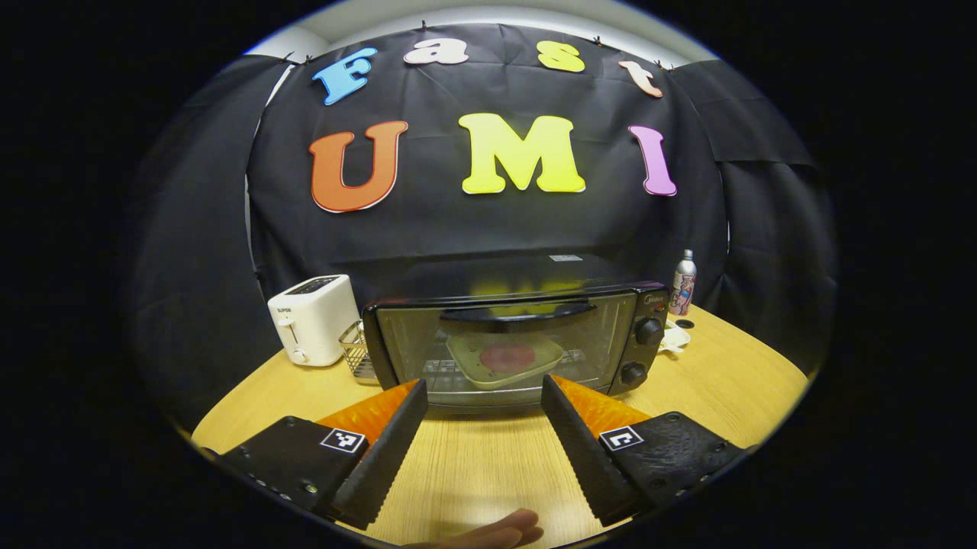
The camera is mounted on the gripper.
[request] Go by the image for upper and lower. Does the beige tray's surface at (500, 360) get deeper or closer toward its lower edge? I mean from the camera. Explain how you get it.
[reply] Normal (right, down, forward): (0.04, 0.26, -0.96)
Result: Deeper
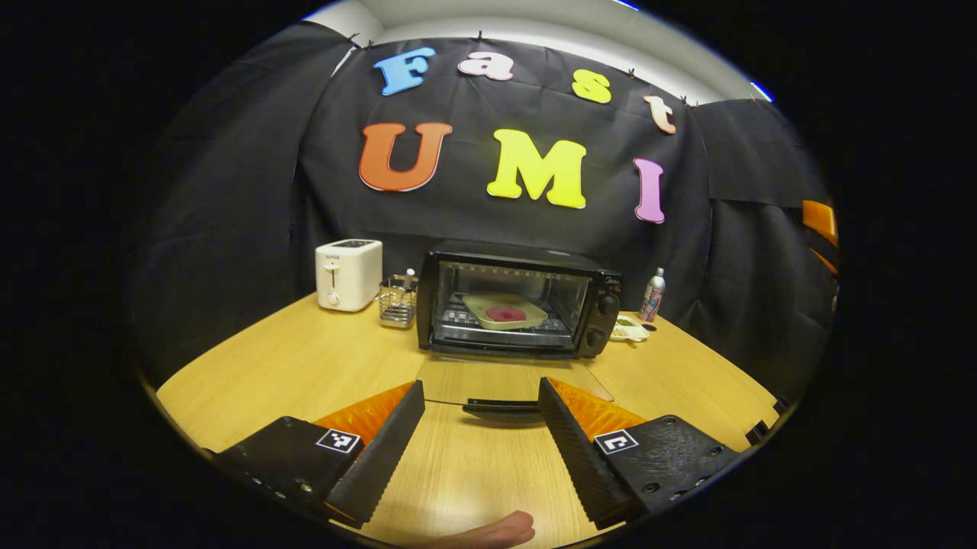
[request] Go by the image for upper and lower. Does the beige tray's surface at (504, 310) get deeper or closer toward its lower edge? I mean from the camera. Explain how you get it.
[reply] Normal (right, down, forward): (0.10, -0.96, -0.28)
Result: Closer
